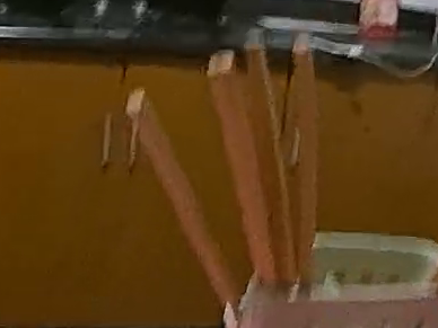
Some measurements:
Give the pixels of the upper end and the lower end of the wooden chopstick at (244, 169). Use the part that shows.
(218, 52) and (266, 286)
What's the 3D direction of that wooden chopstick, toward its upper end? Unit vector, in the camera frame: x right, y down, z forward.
(-0.19, -0.79, -0.59)
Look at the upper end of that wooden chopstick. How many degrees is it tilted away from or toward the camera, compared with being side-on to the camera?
38 deg toward the camera.
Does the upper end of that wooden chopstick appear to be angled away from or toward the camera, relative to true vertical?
Toward the camera.
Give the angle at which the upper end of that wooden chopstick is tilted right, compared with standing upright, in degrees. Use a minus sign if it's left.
-17
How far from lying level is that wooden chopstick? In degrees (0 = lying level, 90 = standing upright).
62 deg.
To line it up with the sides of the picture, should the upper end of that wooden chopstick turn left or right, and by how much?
Turn it 12 deg right.
